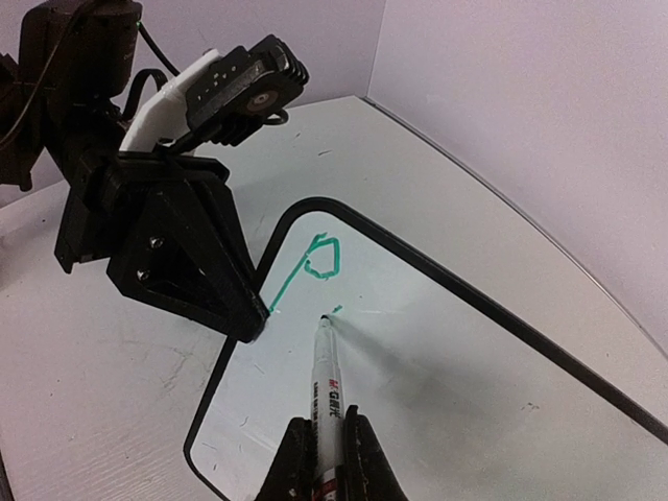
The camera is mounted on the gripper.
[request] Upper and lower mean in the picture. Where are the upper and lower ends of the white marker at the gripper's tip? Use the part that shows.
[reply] (x=324, y=316) and (x=331, y=500)
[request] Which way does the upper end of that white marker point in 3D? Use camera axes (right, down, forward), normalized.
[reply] (-0.04, -0.29, 0.96)
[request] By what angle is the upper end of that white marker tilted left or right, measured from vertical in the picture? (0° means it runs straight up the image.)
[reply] Left by 2°
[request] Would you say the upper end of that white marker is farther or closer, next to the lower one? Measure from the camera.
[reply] Farther
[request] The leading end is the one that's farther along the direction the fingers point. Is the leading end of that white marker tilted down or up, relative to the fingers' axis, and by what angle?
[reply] Down by 9°
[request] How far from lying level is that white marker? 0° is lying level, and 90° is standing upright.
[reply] 31°
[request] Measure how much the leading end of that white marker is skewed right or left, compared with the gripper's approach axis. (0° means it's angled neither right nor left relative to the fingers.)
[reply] Left by 1°
